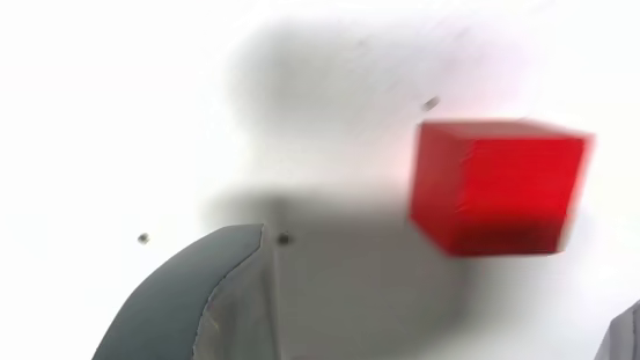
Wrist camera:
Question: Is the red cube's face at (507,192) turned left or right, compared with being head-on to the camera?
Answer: right

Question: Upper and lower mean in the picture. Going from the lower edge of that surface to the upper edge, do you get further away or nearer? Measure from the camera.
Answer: nearer

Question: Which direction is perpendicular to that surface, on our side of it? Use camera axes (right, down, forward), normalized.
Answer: [0.15, 0.21, -0.97]

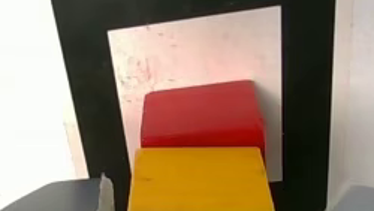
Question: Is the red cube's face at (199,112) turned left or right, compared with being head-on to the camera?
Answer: left

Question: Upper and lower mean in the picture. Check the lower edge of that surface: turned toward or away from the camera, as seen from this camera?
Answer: toward the camera

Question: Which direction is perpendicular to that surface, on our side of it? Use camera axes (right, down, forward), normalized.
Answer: [-0.10, -0.90, -0.43]

